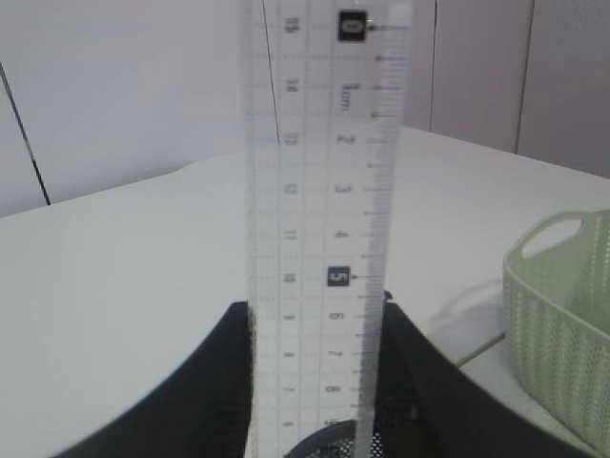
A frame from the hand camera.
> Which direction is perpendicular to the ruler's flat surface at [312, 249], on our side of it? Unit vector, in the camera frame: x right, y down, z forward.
x=-0.09, y=0.41, z=-0.91
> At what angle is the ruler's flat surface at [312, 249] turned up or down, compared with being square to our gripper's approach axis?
1 deg down.
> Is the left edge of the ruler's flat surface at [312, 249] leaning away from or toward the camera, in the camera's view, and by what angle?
5 deg away.
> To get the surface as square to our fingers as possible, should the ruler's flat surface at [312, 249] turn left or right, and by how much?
Turn it 5 deg right.
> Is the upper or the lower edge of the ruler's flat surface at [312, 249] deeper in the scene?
Lower.
